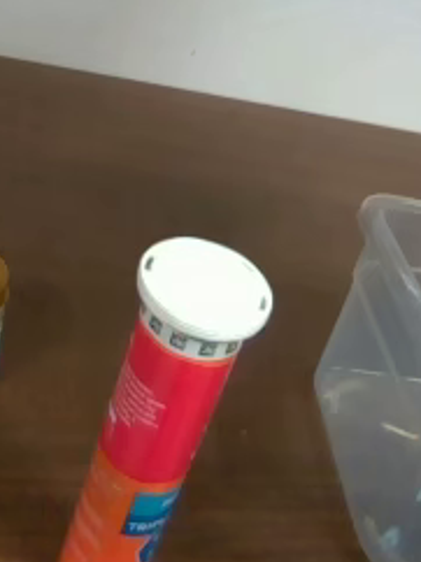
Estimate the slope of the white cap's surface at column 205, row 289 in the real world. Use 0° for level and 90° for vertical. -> 8°
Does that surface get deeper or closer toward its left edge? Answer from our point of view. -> closer
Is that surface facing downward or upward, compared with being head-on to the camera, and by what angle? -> 46° upward
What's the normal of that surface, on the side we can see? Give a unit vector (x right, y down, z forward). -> x=0.18, y=-0.72, z=-0.67
